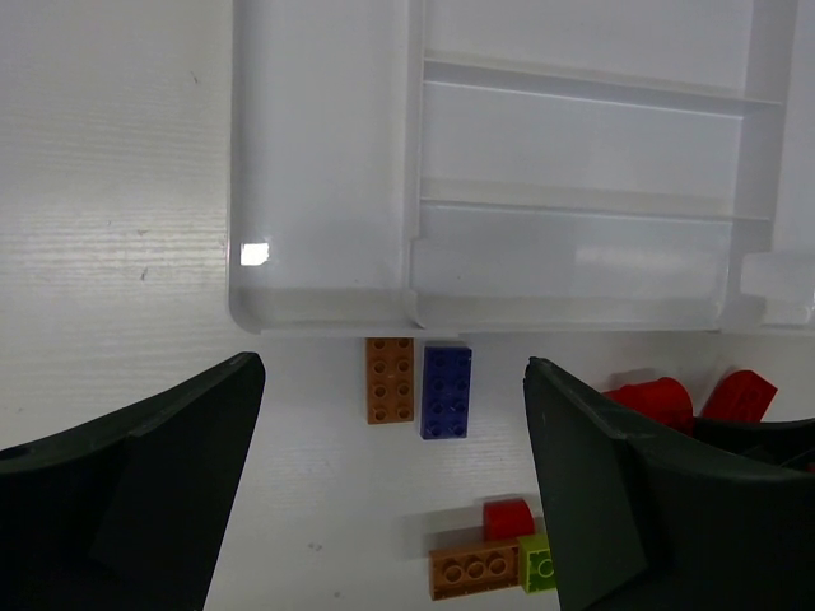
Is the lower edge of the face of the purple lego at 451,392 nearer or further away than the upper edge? Further away
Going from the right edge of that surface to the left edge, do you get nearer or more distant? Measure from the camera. Nearer
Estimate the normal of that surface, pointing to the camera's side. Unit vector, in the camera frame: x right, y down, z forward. [0.23, 0.10, -0.97]
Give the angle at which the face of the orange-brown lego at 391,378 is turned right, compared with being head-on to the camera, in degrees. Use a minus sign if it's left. 11
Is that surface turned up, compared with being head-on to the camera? No
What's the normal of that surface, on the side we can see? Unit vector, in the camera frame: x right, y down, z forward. [0.22, 0.10, -0.97]
